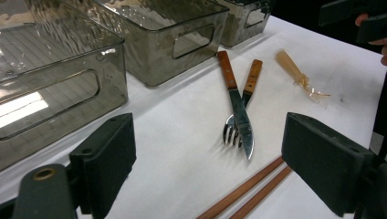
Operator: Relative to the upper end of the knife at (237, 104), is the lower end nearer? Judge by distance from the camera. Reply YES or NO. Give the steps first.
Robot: Ends: lower (253, 158); upper (220, 51)
Axis, upper to lower (right, down, forward): [0.06, 0.72, -0.70]
Result: YES
